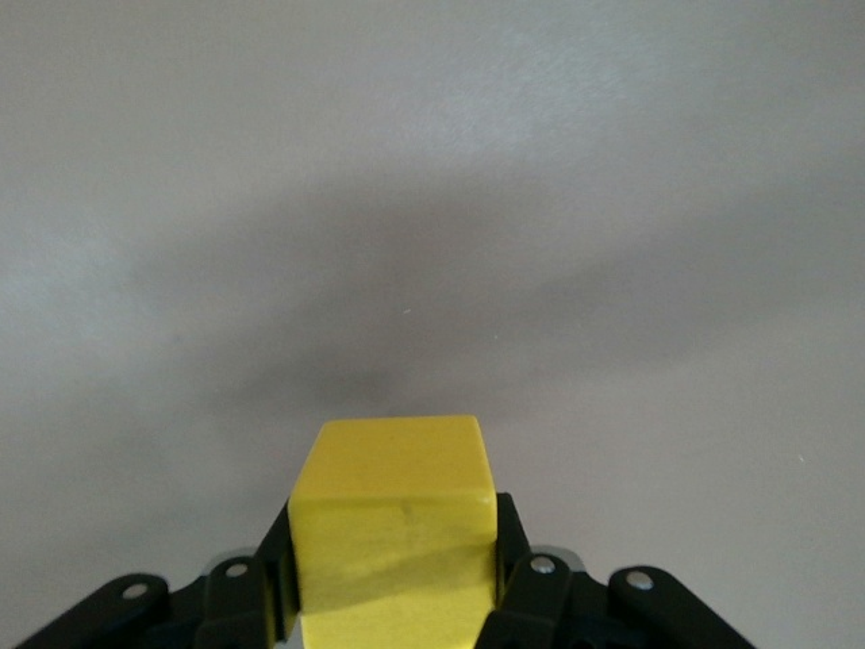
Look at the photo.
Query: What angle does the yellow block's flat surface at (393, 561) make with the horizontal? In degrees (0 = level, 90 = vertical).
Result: 7 degrees
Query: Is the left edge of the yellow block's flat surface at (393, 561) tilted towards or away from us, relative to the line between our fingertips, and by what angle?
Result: 0 degrees
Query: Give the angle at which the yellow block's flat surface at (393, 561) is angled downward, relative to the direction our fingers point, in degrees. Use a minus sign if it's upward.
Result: 4
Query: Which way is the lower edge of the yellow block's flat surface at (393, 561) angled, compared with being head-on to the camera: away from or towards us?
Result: away from us
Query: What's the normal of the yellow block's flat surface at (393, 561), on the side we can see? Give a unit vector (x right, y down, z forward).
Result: x=0.01, y=0.18, z=-0.98
